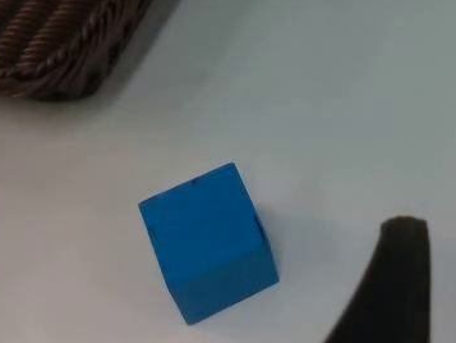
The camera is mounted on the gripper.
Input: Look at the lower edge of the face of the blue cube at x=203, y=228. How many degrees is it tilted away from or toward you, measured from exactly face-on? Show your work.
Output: Normal (right, down, forward): [-0.17, -0.52, -0.84]
Result: toward by 28°
